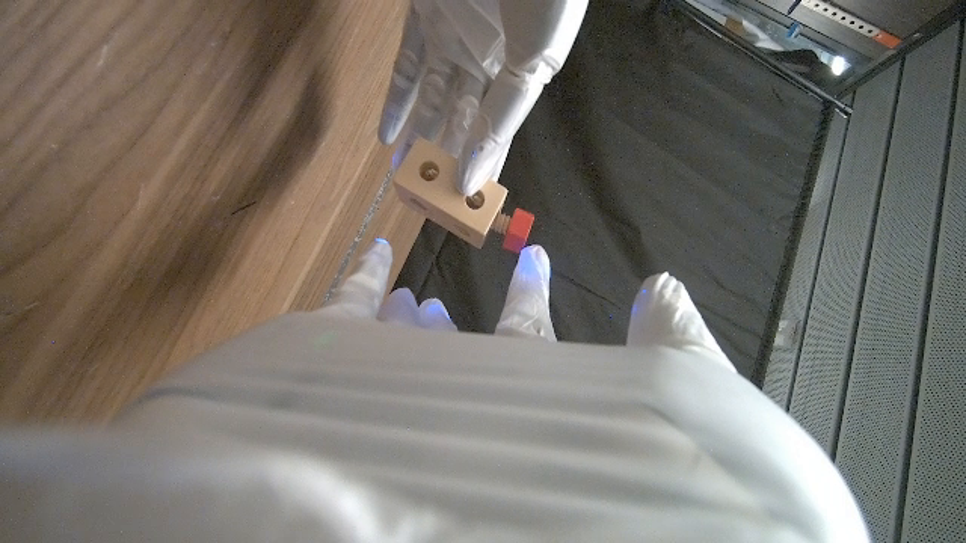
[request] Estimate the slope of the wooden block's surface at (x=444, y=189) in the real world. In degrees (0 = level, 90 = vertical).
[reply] 88°.
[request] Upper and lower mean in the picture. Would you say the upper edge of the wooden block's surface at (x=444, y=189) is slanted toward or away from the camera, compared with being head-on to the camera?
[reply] Away.
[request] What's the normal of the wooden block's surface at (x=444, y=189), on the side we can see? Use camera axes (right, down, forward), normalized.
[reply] x=0.10, y=-0.26, z=-0.96
